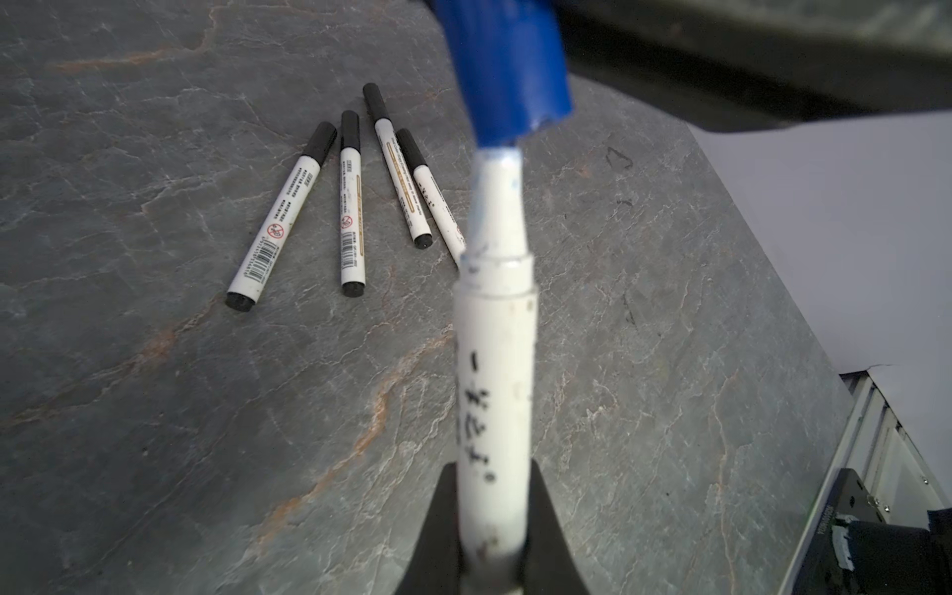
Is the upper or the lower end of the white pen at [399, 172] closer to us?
The lower end
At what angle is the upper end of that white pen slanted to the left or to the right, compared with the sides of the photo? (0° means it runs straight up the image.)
To the left by 19 deg
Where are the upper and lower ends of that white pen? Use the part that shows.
[368, 83] and [425, 248]
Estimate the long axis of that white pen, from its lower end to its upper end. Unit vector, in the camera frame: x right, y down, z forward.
x=-0.36, y=-0.90, z=0.22
